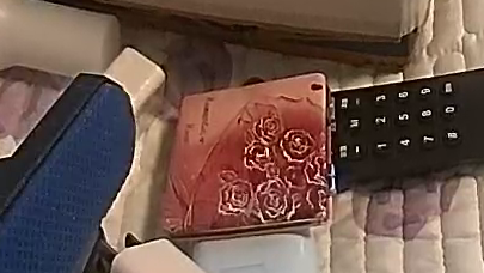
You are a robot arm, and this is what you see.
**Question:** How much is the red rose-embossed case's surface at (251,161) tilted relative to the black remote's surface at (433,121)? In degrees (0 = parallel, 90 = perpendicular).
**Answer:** 8°

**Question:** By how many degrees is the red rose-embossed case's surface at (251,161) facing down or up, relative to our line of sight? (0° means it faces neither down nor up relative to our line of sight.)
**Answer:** 37° up

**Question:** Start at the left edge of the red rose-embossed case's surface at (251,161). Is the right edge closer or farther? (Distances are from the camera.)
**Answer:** closer

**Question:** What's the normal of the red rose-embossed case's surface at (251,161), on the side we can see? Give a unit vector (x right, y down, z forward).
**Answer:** (-0.36, -0.60, -0.72)

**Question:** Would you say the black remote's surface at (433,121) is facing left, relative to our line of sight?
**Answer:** yes

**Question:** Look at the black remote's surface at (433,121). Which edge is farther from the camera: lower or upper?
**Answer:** upper

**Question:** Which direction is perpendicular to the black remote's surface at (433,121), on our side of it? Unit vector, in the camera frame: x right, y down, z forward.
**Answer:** (-0.34, -0.49, -0.81)

